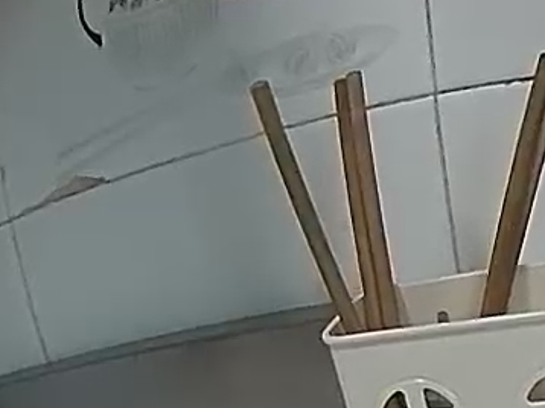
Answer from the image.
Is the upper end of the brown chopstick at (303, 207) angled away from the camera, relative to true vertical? No.
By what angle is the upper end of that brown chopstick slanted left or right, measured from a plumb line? Left by 10 degrees.
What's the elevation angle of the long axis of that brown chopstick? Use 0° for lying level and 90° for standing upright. 62 degrees.
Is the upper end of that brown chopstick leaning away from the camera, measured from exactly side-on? No.
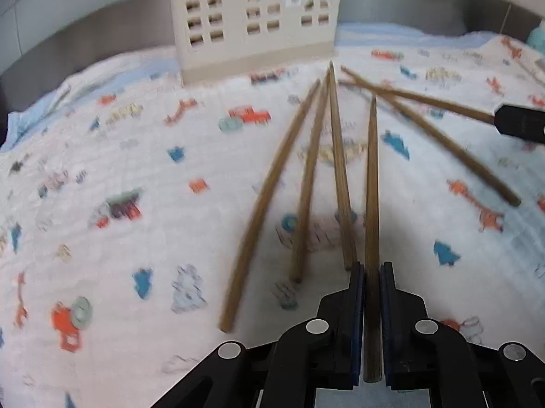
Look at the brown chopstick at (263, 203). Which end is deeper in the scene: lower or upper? Upper.
